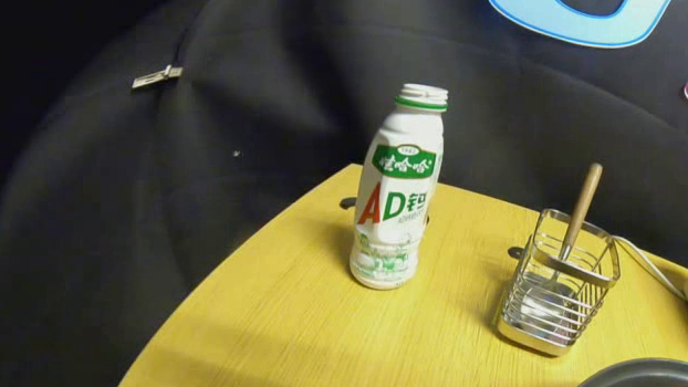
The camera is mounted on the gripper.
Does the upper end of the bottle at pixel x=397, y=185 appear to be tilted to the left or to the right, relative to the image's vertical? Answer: Right
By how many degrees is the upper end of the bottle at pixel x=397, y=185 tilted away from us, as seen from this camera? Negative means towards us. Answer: -13
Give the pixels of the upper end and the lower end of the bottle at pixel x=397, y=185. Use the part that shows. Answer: x=428, y=86 and x=376, y=288
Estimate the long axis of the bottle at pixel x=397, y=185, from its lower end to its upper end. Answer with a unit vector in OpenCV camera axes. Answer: [0.12, -0.96, -0.25]
